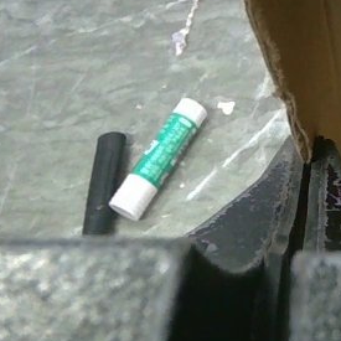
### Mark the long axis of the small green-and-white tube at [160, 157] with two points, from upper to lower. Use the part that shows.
[197, 102] and [121, 215]

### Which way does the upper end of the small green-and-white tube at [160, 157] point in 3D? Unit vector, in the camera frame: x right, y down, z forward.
(0.51, -0.82, 0.25)

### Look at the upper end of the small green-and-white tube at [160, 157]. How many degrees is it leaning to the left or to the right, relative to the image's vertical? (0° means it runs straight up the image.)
34 degrees right

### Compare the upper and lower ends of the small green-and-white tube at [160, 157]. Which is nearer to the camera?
Lower

